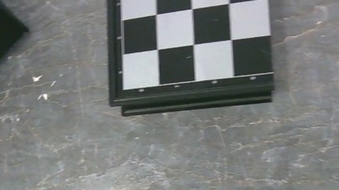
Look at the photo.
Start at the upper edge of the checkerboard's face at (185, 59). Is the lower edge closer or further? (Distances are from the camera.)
Closer.

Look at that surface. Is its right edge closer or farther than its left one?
Closer.

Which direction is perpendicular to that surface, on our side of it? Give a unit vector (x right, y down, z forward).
[-0.21, -0.33, -0.92]

